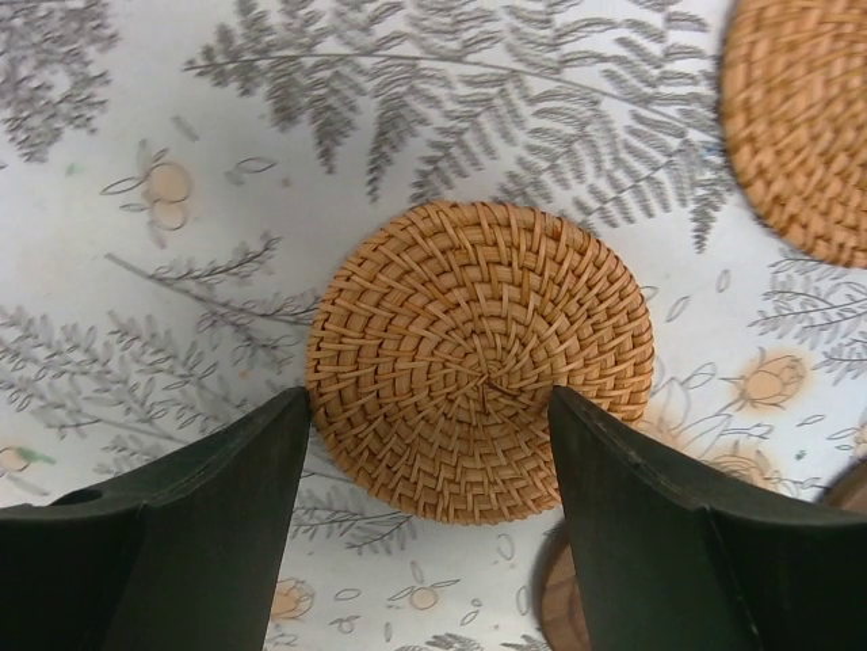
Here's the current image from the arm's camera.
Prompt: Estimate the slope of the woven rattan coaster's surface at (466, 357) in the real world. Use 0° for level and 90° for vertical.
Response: 2°

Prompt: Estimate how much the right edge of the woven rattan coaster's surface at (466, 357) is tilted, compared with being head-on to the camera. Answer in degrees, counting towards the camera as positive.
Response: -8

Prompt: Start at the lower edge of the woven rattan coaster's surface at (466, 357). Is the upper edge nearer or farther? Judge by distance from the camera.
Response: Nearer

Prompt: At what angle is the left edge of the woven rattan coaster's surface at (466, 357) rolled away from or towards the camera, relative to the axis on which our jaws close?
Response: Towards by 4°

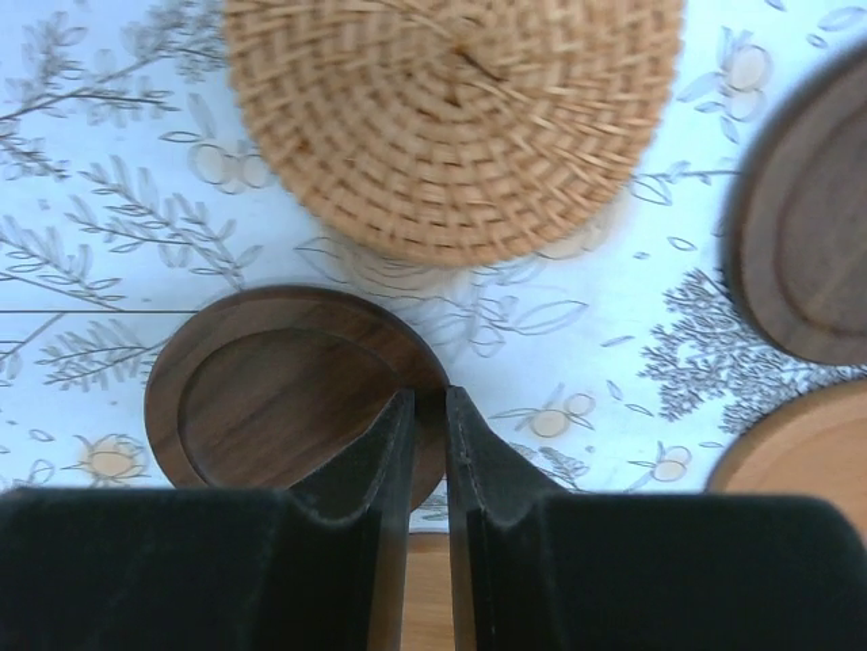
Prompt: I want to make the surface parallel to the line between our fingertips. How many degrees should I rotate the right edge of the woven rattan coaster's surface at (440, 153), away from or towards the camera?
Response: Turn it towards the camera by 2°

